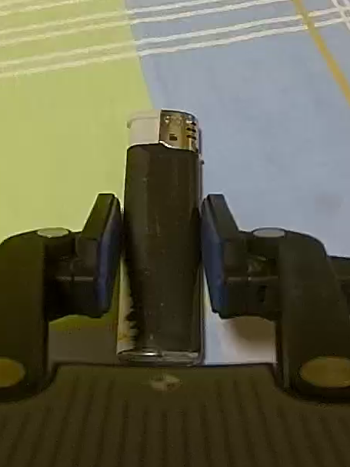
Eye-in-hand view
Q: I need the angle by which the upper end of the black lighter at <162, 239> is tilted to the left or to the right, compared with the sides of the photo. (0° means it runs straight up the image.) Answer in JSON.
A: {"direction": "left", "degrees": 2}
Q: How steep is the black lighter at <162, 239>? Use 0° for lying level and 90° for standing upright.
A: 8°
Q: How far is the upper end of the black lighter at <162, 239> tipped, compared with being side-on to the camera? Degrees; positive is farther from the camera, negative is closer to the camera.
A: 31
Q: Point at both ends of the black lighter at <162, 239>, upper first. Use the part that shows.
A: <158, 112> and <168, 364>
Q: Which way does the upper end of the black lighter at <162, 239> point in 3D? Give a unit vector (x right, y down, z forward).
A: (-0.05, -0.87, 0.50)
